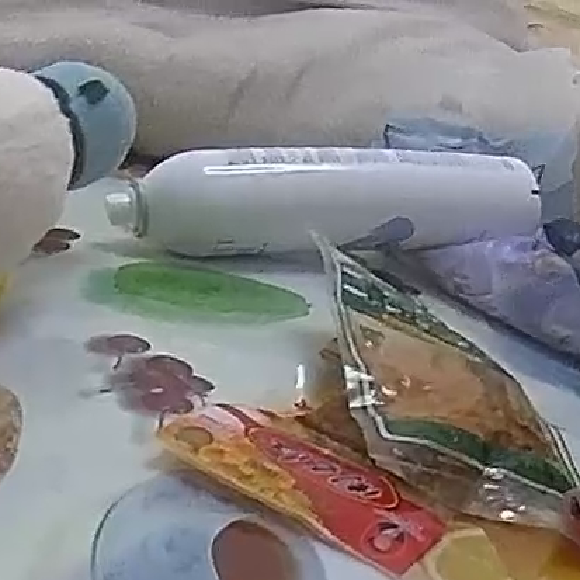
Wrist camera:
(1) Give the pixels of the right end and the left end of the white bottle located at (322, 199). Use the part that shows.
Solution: (539, 205) and (105, 212)
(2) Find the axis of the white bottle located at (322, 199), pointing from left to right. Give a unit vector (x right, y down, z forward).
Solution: x=0.95, y=-0.06, z=0.30
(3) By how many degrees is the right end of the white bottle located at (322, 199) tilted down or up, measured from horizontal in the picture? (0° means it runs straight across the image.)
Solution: 1° up
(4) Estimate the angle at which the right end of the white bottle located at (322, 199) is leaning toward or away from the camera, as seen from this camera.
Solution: 20° away
